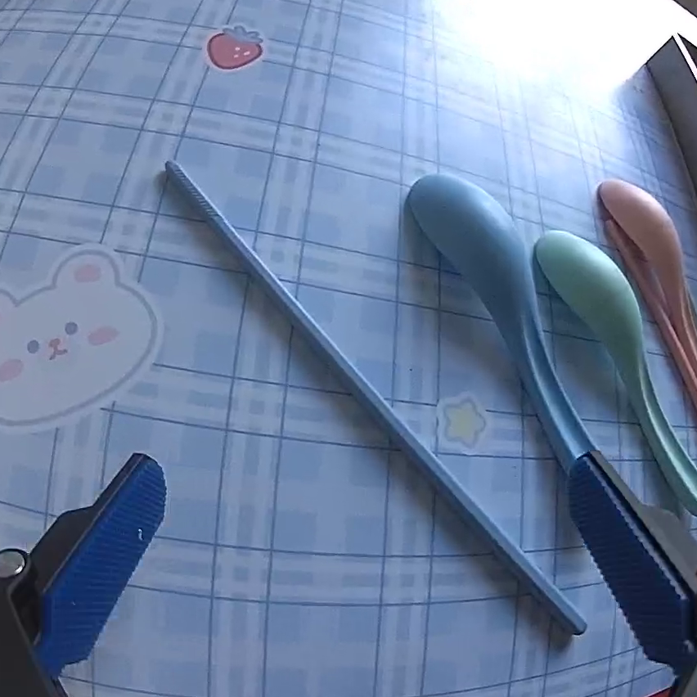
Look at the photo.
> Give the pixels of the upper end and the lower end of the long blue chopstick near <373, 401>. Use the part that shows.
<169, 160> and <584, 631>
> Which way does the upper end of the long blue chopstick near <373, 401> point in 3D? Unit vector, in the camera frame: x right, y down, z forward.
x=-0.66, y=-0.76, z=0.02
